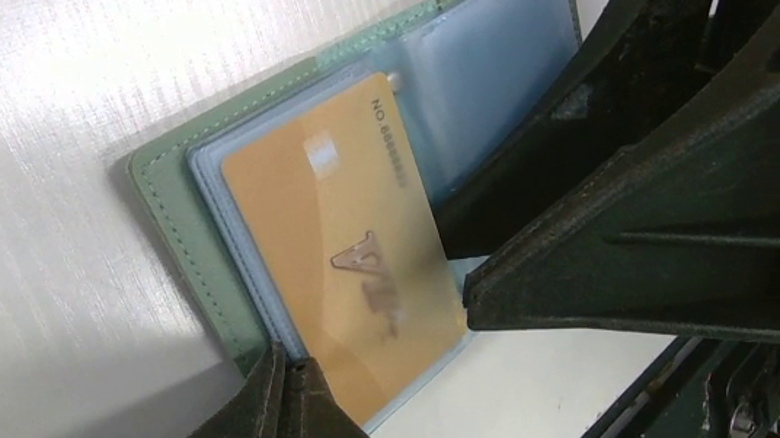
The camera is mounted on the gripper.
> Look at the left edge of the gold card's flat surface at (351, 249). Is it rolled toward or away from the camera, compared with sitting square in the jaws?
toward
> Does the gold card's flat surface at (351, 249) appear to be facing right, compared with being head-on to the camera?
yes
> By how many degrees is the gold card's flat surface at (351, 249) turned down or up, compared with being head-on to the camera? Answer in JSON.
{"direction": "down", "degrees": 5}
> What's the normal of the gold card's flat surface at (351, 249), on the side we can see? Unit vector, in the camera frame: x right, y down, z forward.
x=0.64, y=0.04, z=-0.77
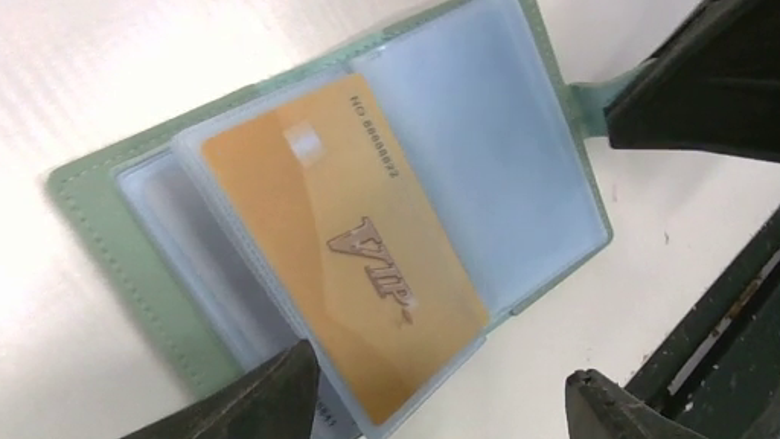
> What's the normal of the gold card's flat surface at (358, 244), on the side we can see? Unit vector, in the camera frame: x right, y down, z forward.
x=0.50, y=-0.18, z=-0.85
